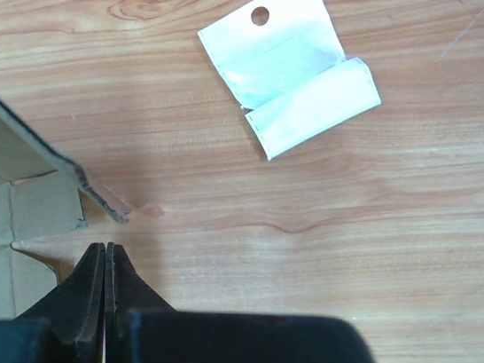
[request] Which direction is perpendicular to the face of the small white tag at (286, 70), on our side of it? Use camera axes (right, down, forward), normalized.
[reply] (0.19, -0.14, -0.97)
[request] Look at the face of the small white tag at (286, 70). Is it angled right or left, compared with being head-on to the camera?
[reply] right
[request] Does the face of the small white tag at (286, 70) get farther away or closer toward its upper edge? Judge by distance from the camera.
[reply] farther away
